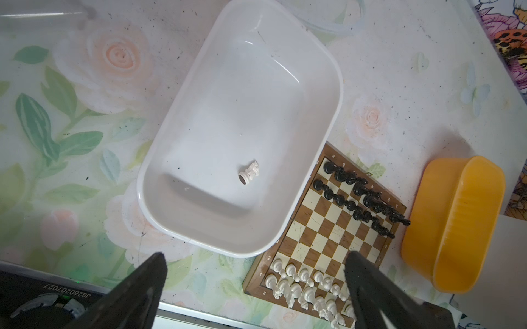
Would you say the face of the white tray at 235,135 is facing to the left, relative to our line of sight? no
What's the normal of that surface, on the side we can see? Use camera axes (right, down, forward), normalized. (0.35, 0.13, -0.93)
